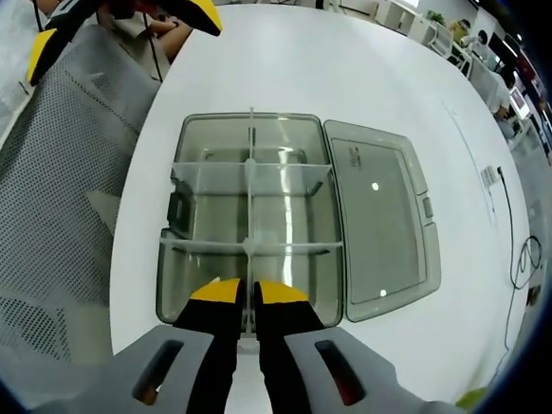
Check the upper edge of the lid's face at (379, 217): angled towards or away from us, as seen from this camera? away
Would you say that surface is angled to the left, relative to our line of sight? no
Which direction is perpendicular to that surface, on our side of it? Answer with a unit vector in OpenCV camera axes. [0.16, -0.30, -0.94]
